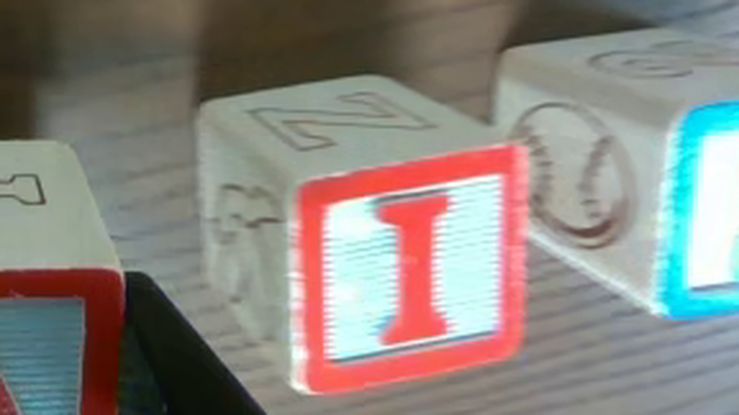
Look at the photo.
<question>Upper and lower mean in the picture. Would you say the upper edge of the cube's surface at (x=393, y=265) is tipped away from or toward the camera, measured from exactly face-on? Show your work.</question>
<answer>Normal (right, down, forward): [0.50, 0.38, -0.78]
Result: toward the camera</answer>
